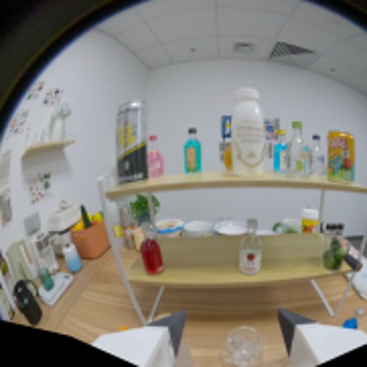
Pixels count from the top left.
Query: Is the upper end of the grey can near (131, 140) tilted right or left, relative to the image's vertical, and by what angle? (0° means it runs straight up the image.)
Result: 0°
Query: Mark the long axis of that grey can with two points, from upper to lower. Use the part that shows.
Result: (133, 100) and (134, 181)
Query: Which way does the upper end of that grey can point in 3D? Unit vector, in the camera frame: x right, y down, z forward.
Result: x=-0.08, y=-0.99, z=-0.12
